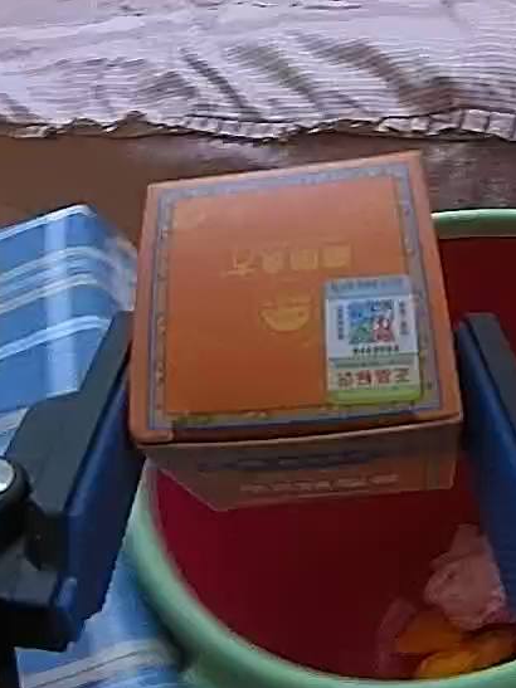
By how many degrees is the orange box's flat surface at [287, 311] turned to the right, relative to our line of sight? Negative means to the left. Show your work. Normal (right, down, forward): [-0.19, -0.31, -0.93]
Result: -10
